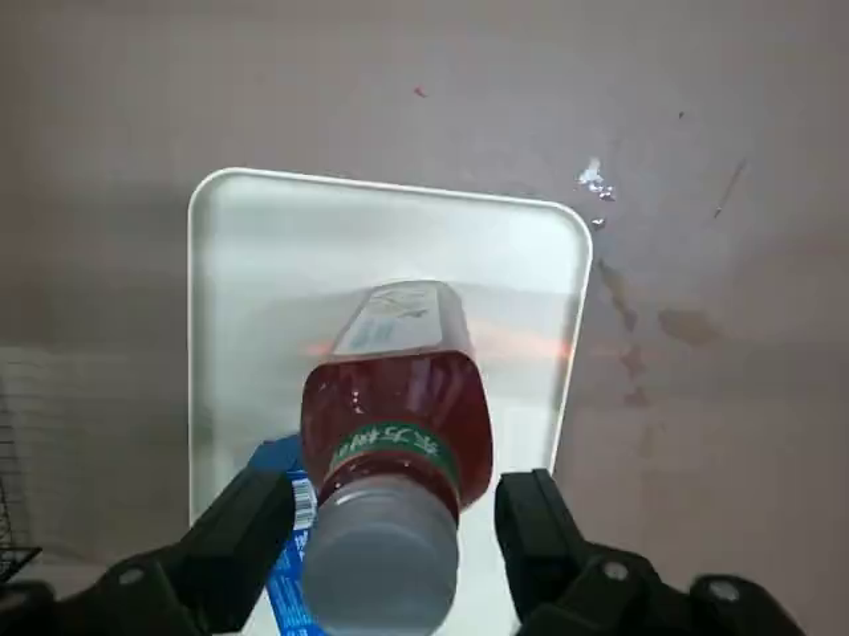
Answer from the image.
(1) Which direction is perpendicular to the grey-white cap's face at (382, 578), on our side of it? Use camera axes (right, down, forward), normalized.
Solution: (-0.03, 0.16, -0.99)
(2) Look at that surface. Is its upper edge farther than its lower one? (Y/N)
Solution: N
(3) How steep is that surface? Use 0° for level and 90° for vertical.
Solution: 4°
